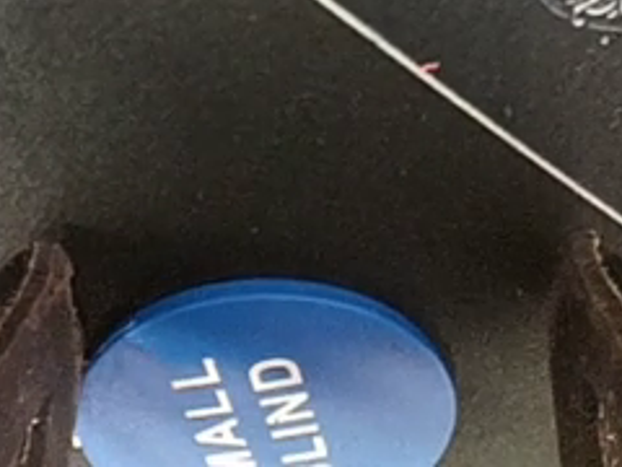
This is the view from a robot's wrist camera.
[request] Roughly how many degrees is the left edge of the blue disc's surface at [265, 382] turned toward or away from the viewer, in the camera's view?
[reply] 2° toward
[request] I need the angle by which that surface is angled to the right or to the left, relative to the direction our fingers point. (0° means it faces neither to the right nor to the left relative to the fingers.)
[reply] 5° right
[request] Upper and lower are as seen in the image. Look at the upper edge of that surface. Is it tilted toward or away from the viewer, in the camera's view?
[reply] toward
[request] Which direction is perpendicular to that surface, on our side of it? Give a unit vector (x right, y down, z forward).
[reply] [0.07, 0.54, -0.84]
